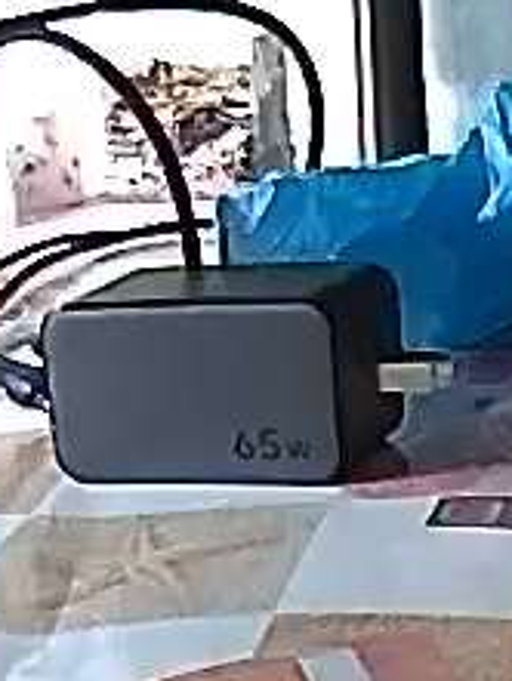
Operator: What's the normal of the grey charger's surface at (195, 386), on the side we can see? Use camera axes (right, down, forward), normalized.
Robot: (-0.38, 0.19, -0.91)
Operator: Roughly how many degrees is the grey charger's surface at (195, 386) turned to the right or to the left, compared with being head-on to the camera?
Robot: To the left by 24 degrees
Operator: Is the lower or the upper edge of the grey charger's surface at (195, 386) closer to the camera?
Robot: The upper edge
